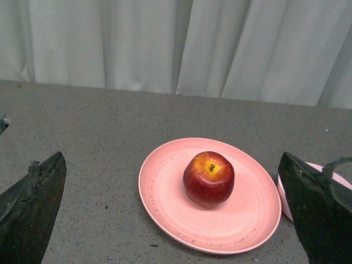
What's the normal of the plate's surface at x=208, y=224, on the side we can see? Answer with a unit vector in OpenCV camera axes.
x=0.12, y=-0.75, z=-0.65
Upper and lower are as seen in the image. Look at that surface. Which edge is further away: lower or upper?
upper
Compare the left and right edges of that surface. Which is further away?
right
